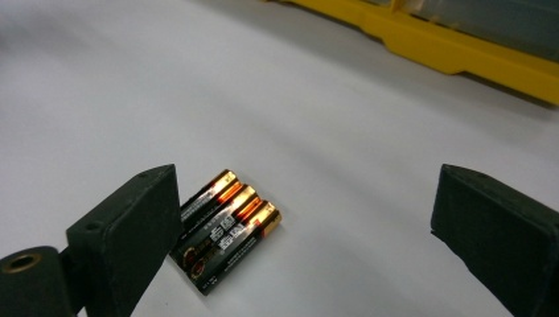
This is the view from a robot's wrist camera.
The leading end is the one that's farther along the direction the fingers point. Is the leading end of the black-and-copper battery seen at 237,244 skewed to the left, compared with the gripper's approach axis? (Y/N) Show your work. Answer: Ends: right 275,207; left 194,284
Axis, left to right (right, down, forward): x=0.70, y=-0.61, z=0.36
Fingers: x=0.00, y=-0.31, z=0.95
Result: N
